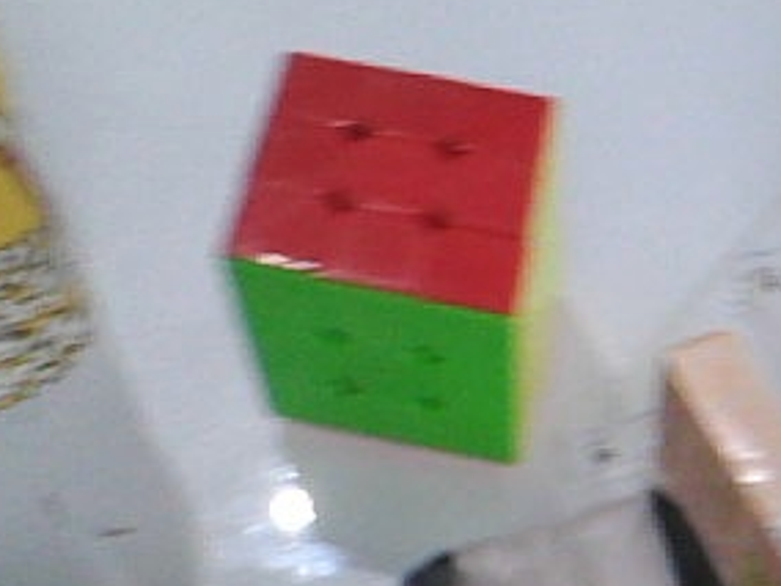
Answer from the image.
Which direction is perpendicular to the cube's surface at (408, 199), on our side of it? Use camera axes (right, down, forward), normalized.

[-0.07, -0.61, -0.79]

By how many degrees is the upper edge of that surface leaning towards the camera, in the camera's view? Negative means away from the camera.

-41

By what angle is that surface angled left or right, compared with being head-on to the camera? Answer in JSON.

{"direction": "left", "degrees": 4}

